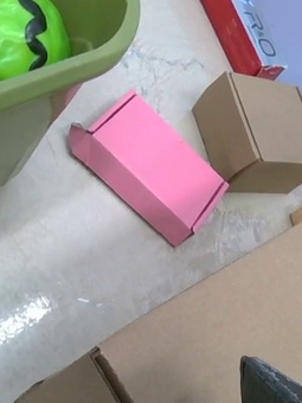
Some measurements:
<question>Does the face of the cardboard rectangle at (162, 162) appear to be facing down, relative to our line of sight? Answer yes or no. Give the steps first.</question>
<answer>Normal (right, down, forward): (0.51, -0.46, -0.73)
Result: No</answer>
